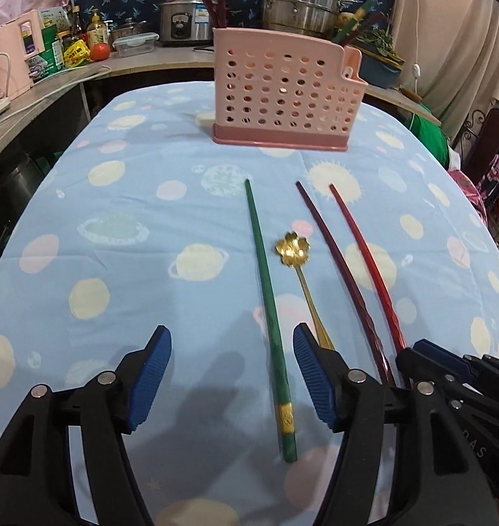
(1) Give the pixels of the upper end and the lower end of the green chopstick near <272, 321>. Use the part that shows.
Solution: <246, 179> and <289, 463>
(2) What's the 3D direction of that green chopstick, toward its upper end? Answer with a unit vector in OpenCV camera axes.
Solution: x=-0.12, y=-0.84, z=0.53
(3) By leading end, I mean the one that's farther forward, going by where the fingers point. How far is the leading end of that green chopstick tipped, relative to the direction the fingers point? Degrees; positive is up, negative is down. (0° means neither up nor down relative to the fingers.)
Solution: 42
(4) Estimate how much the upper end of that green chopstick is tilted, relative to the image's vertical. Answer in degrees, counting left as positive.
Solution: 9
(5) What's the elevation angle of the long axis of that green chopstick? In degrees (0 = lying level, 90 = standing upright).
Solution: 0°
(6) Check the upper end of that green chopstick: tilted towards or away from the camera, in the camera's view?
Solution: away
